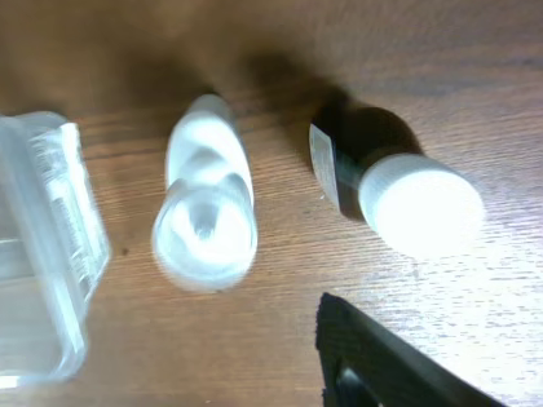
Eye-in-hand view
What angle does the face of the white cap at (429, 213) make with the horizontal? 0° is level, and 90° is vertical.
2°

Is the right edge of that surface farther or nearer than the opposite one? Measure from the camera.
farther

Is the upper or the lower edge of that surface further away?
the lower edge

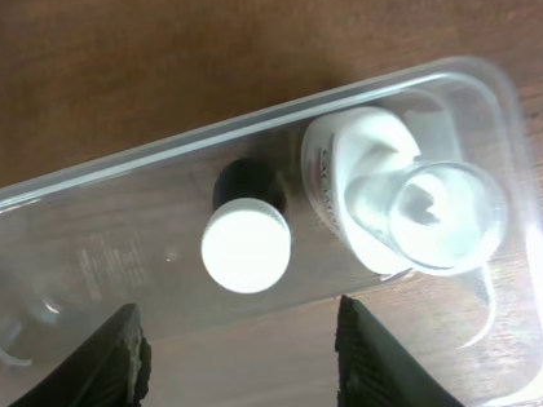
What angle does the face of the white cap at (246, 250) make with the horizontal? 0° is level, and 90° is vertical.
2°

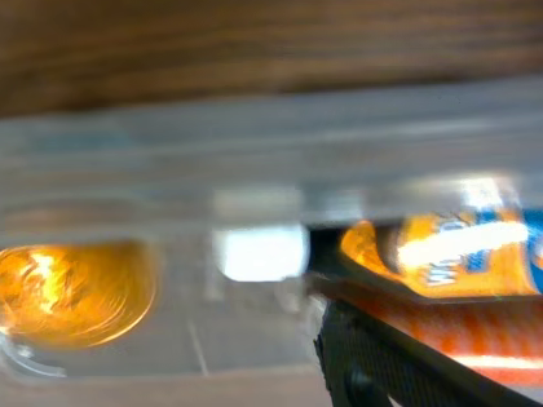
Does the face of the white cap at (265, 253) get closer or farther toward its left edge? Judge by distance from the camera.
closer

